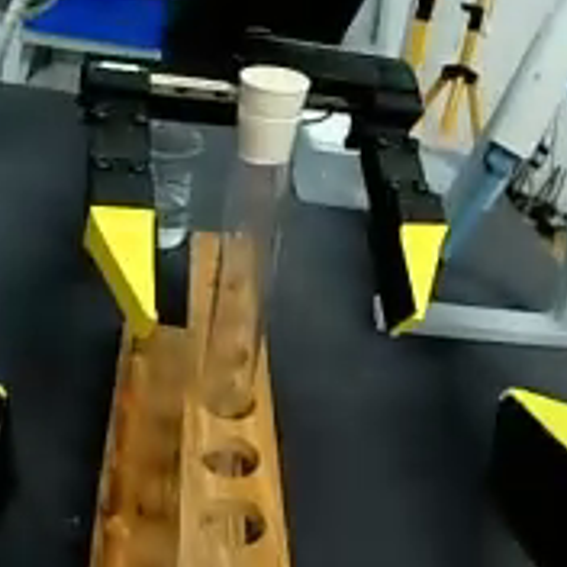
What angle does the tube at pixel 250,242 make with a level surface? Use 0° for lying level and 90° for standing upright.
86 degrees

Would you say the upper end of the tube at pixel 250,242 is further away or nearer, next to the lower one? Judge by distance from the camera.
nearer

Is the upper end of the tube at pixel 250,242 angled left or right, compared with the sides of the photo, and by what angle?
10 degrees right

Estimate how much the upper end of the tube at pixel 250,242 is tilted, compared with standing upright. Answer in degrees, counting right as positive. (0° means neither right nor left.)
-2

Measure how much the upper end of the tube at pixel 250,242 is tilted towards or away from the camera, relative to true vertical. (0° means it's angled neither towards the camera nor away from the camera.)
3 degrees towards

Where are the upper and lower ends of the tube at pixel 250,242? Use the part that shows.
279,67 and 220,417

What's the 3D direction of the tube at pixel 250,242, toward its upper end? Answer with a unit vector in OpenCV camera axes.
(0.16, -0.80, -0.58)

